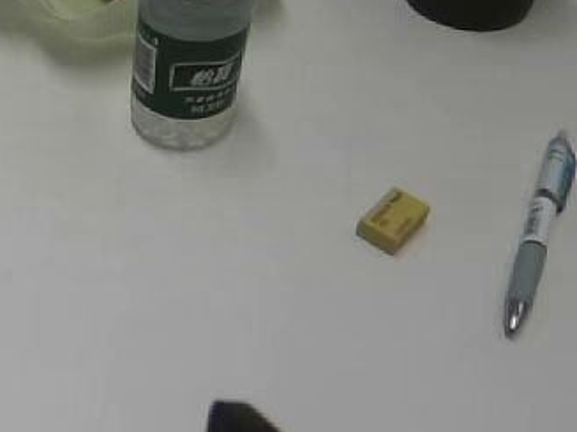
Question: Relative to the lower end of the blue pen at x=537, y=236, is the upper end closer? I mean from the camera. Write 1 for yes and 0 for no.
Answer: 0

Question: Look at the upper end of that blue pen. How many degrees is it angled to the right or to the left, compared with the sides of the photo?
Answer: 17° to the right.

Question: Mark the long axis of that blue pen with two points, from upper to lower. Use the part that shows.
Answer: x=567, y=132 and x=506, y=337

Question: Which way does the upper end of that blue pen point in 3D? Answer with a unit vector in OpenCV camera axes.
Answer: [0.33, -0.66, 0.68]

